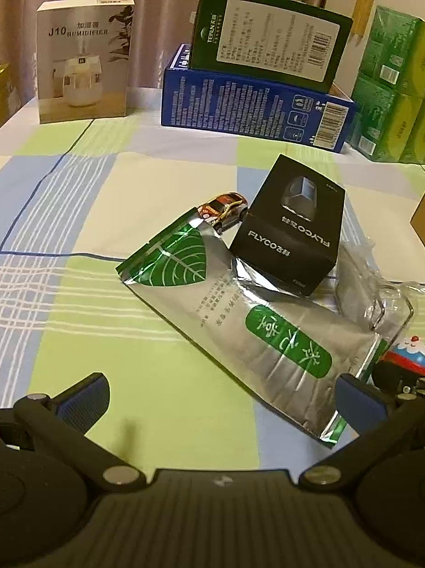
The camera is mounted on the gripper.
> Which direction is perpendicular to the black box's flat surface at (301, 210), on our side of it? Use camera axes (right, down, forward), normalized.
(0.28, -0.59, -0.76)
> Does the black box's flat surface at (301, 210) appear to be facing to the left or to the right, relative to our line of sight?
to the right
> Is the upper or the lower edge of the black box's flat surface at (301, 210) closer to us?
the lower edge
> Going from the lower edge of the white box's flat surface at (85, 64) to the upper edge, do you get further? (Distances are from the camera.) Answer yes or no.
no
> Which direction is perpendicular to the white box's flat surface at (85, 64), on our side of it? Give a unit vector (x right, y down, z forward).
(0.26, 0.75, -0.61)
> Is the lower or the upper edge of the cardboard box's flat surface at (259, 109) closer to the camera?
the upper edge
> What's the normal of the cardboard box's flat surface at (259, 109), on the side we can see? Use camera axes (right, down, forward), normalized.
(0.02, 0.75, -0.66)
